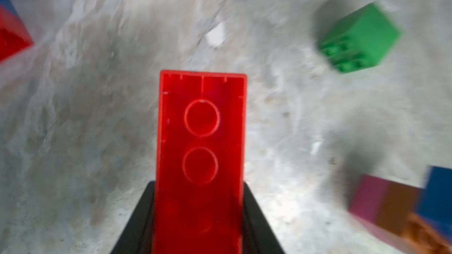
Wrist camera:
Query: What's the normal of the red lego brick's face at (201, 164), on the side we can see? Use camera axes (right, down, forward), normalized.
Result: (0.17, 0.18, -0.97)
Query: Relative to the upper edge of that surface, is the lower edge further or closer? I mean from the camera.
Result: Further.
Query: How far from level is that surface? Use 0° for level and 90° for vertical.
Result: 11 degrees.
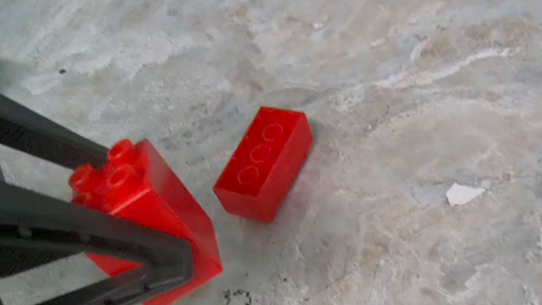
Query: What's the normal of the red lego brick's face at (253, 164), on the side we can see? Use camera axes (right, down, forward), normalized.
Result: (-0.24, -0.69, -0.68)
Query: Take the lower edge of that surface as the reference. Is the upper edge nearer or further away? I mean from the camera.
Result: Further away.
